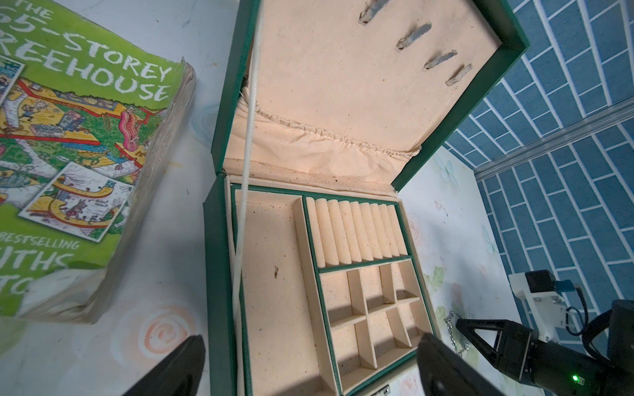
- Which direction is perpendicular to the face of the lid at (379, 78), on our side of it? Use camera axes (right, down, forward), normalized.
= (0.36, 0.73, -0.58)
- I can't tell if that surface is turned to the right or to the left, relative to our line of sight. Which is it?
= right
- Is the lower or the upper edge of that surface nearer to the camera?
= upper
